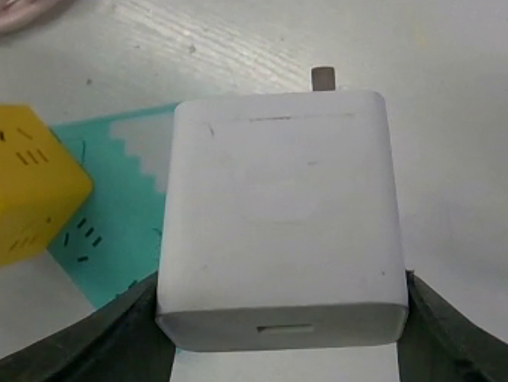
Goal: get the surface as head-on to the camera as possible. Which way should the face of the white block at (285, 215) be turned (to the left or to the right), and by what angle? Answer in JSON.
{"turn": "right", "degrees": 6}
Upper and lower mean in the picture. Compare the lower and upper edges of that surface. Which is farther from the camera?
Upper.
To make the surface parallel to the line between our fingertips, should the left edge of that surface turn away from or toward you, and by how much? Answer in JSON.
{"turn": "toward", "degrees": 3}
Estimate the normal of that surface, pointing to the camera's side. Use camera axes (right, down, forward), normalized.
x=-0.14, y=-0.44, z=-0.89
